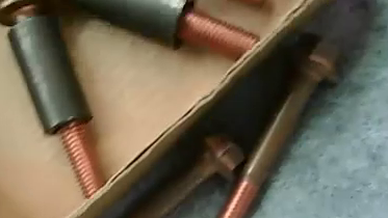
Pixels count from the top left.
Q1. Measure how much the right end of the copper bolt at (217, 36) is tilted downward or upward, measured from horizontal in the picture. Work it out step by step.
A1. Ends: right (254, 50); left (180, 23)
Result: 20° down

